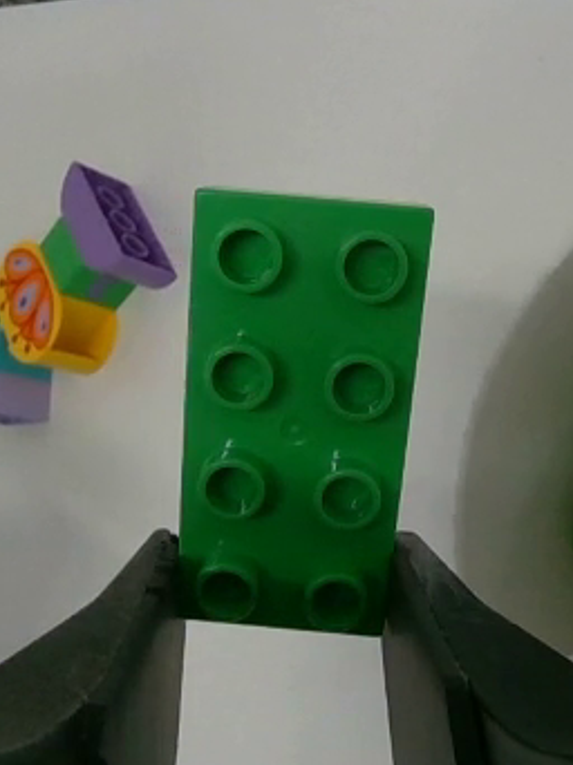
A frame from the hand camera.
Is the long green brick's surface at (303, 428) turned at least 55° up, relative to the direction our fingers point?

No

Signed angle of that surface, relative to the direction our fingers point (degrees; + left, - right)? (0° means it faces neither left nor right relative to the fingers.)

6

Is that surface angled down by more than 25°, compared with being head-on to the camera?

No

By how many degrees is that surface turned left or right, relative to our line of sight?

Left by 5°

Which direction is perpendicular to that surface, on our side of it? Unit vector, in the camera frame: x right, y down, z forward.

[-0.10, 0.18, -0.98]

